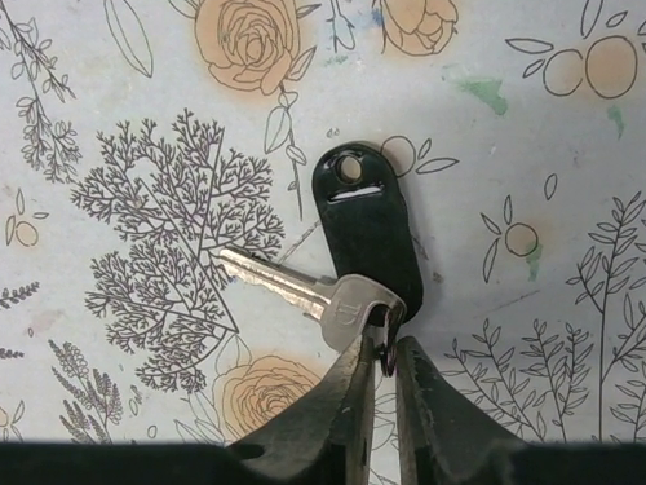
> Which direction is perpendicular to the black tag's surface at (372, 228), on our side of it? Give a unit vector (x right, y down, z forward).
(-0.25, 0.30, -0.92)
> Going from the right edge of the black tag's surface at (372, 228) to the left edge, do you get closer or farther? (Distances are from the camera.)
farther
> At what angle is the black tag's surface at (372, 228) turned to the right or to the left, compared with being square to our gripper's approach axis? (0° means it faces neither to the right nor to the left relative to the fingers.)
9° to the left
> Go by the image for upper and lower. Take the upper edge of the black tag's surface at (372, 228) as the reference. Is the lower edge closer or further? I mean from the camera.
further
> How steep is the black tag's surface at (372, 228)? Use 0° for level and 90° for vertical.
1°
